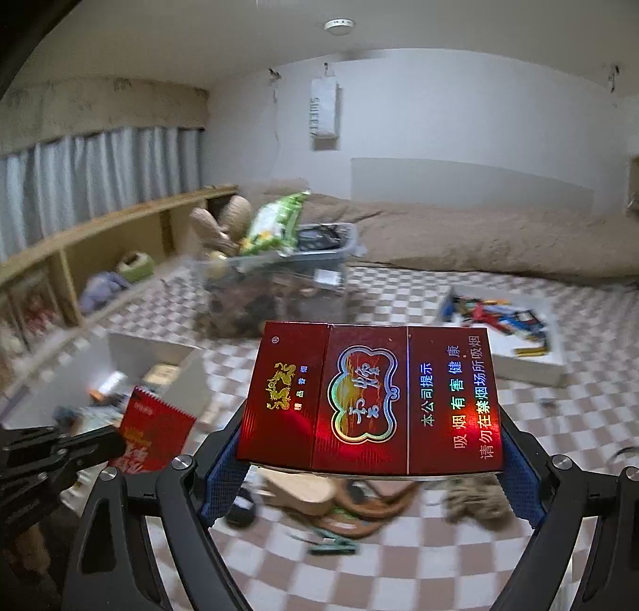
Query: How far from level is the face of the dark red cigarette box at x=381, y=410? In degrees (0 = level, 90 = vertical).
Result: 29 deg.
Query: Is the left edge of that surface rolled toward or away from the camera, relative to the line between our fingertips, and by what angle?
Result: 1 deg away.
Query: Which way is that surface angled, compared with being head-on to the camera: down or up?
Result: Up.
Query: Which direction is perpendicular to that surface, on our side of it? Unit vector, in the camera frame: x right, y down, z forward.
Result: x=-0.16, y=-0.59, z=-0.79
